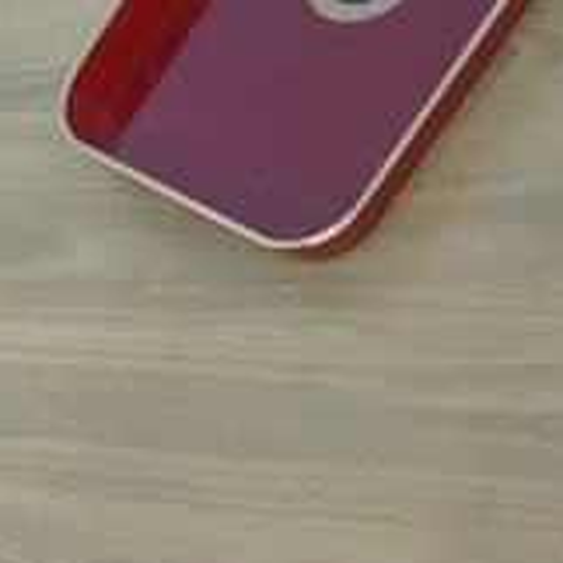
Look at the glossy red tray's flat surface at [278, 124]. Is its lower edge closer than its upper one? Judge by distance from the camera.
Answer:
Yes.
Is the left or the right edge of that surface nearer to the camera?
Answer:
Right.
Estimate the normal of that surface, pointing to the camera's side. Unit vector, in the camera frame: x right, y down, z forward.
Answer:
x=-0.47, y=-0.48, z=-0.74
